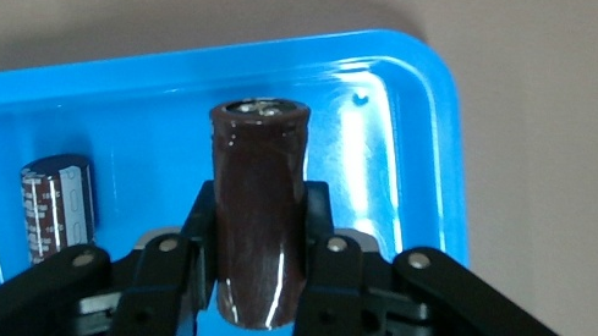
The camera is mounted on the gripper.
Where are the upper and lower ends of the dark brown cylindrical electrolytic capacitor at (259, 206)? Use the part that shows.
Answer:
(258, 98) and (261, 329)
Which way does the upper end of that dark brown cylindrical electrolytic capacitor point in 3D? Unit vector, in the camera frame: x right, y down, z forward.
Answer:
x=-0.01, y=-0.96, z=-0.26
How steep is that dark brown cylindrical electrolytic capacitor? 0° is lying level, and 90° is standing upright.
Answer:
7 deg
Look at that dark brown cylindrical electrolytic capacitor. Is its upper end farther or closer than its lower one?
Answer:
Closer
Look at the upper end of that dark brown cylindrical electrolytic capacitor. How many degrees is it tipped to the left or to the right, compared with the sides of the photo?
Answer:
Left by 1 deg
